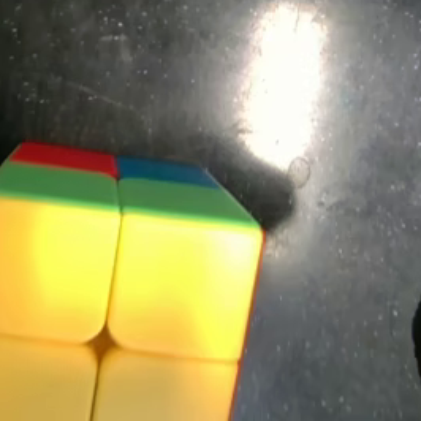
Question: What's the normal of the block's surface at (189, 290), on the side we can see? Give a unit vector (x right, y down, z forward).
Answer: [0.20, 0.27, -0.94]

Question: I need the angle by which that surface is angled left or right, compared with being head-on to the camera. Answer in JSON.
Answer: {"direction": "right", "degrees": 10}

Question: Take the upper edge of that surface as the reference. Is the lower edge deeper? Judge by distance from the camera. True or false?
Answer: True.

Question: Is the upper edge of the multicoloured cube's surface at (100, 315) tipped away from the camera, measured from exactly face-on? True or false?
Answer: False.

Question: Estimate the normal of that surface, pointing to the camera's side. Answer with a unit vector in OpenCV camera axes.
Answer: [0.21, 0.27, -0.94]

